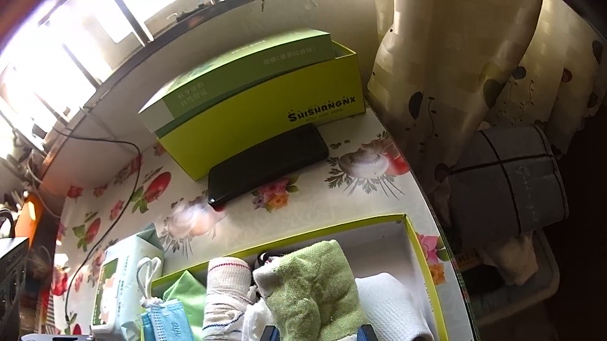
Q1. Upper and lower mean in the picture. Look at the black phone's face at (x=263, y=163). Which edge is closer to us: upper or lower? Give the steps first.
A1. Normal (right, down, forward): x=-0.28, y=-0.66, z=-0.70
Result: The lower edge.

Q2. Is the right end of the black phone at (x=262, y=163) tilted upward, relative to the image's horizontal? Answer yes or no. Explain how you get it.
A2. Ends: right (x=323, y=138); left (x=203, y=193)
Result: Yes.

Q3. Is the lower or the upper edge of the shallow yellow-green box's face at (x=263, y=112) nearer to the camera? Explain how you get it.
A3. Normal (right, down, forward): x=0.24, y=0.65, z=-0.72
Result: The upper edge.

